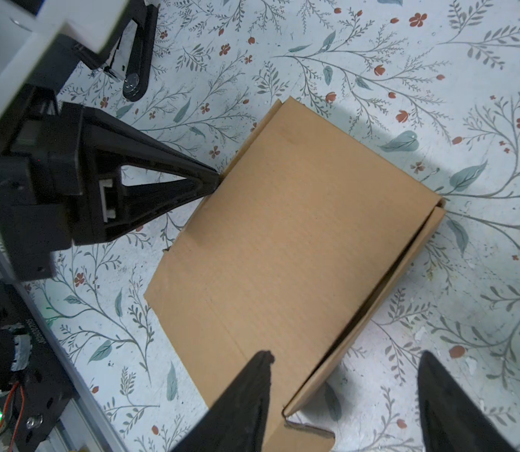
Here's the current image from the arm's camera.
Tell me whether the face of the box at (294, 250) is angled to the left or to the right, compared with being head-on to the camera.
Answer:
To the left.
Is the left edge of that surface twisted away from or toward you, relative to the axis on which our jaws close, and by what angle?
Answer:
17° away from me.
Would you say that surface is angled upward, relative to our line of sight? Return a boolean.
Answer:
True
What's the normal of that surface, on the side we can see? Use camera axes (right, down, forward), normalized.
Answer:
(-0.55, -0.22, -0.80)
